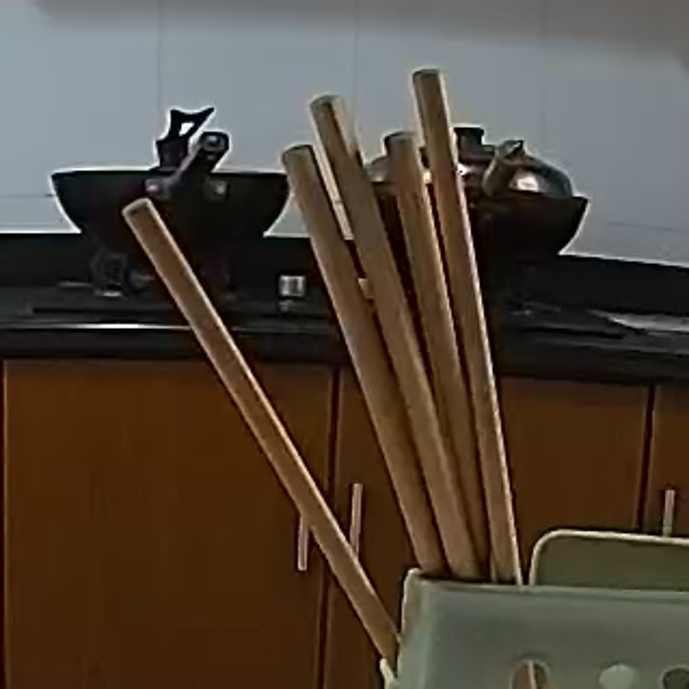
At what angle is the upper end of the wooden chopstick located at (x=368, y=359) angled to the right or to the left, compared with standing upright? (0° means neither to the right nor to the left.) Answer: Left by 20°.
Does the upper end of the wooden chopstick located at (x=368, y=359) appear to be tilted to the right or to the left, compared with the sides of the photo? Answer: Left.
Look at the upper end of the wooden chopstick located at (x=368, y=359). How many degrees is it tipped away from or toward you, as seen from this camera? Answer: Toward by 24°.
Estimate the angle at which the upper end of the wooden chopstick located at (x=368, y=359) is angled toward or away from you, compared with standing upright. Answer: Toward by 20°.
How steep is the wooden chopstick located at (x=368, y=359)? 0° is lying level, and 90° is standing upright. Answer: 62°.
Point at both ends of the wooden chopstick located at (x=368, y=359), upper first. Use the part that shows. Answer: (x=295, y=145) and (x=435, y=576)
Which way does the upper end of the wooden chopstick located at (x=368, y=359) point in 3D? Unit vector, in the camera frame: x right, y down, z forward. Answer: (-0.28, -0.88, -0.39)
